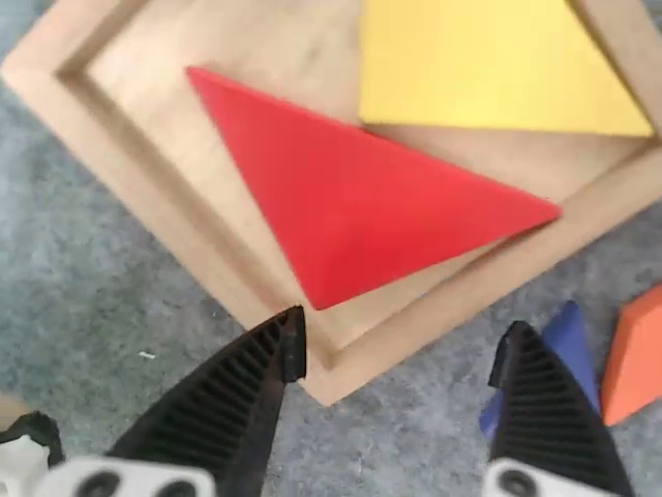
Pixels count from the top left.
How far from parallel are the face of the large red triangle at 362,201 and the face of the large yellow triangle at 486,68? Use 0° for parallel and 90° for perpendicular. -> 3 degrees
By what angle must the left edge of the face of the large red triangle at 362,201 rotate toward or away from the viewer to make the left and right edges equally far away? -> 0 degrees
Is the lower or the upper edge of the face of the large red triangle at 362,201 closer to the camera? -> upper
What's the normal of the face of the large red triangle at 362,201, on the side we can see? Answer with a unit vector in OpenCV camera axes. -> (-0.07, 0.36, -0.93)
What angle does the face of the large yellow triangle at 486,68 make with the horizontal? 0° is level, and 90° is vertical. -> 2 degrees
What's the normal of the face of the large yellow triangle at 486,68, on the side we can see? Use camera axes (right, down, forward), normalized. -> (-0.07, 0.32, -0.95)
